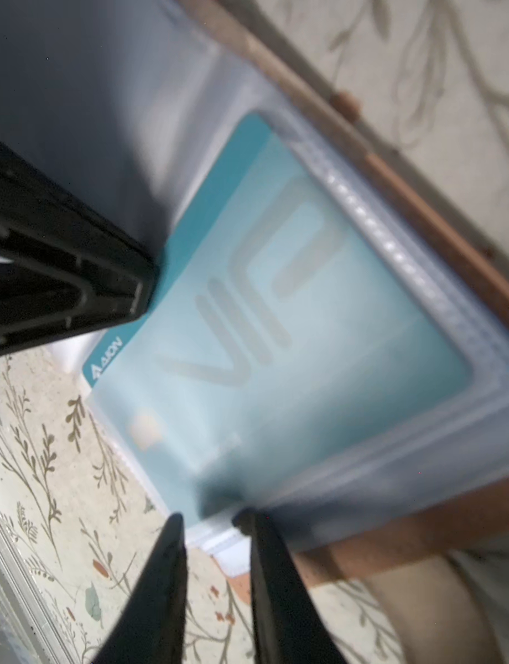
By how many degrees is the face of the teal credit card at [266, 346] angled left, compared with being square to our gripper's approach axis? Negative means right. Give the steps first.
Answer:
Normal (right, down, forward): (-0.46, 0.34, -0.82)
Fingers: (-0.06, -0.46, 0.89)
Result: 31
